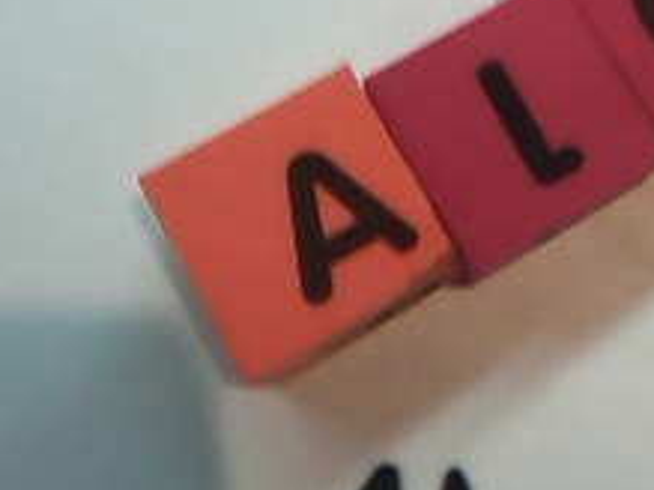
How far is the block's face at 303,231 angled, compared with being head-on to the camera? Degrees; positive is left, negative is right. 6
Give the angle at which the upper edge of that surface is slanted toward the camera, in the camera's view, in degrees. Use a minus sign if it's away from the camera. -6
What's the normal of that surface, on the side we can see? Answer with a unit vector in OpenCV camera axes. x=-0.10, y=-0.10, z=-0.99
